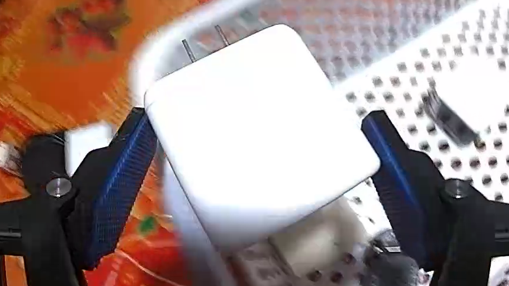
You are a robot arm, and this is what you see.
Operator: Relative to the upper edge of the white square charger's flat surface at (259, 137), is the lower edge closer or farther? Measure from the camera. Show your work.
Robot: Normal (right, down, forward): (-0.09, -0.20, -0.98)
Result: Closer
